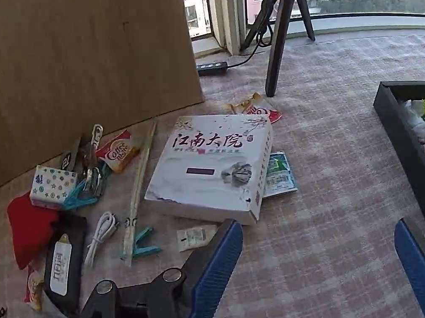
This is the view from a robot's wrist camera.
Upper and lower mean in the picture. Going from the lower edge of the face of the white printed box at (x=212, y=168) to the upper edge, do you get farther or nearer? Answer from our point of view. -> Farther
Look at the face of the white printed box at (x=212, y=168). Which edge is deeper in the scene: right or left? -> Left
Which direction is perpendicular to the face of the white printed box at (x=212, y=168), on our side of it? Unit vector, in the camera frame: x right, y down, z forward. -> (-0.33, -0.57, -0.76)
